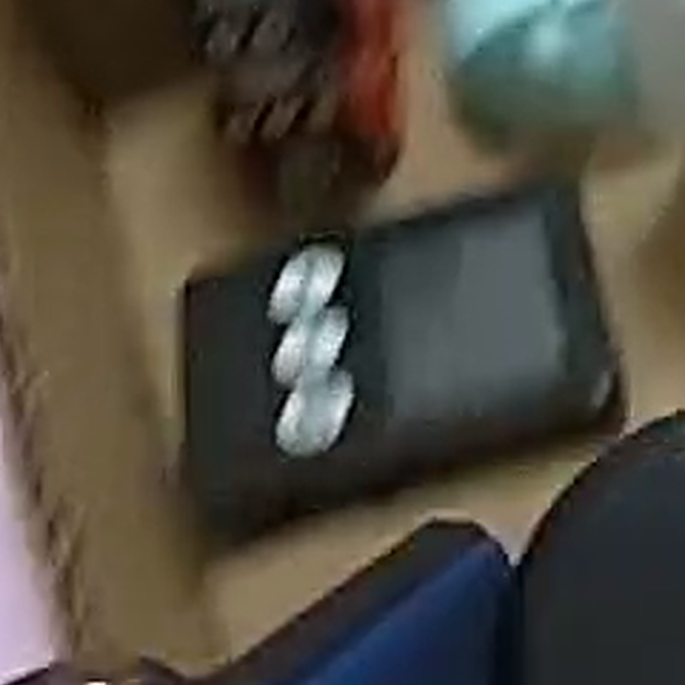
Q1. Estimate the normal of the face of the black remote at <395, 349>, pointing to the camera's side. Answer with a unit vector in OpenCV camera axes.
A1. (-0.30, -0.63, -0.71)

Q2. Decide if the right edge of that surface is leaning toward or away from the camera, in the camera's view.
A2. toward

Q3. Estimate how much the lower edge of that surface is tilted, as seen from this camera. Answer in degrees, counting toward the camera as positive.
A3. 41

